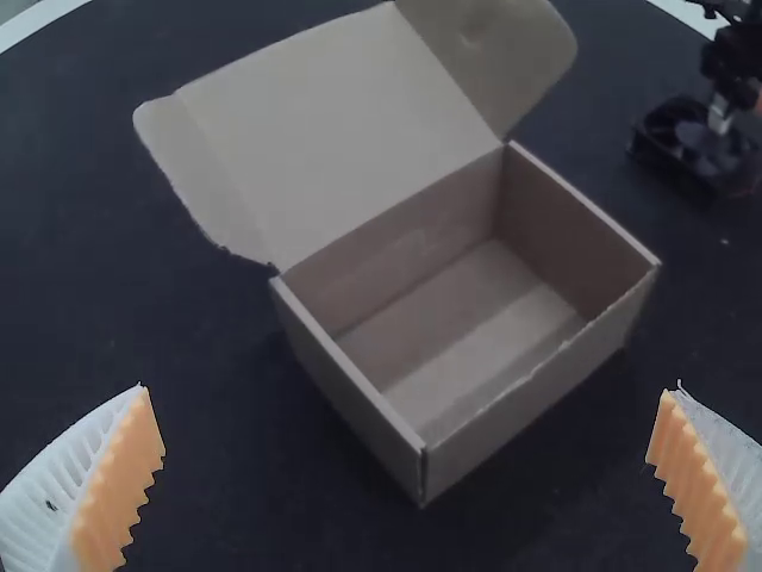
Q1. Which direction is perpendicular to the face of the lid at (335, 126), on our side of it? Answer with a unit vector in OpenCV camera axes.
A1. (0.24, -0.19, -0.95)

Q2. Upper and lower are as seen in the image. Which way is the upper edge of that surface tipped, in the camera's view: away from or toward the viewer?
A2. Away from the viewer.

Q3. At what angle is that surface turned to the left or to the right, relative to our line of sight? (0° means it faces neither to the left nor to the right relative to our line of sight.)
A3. To the right by 11 degrees.

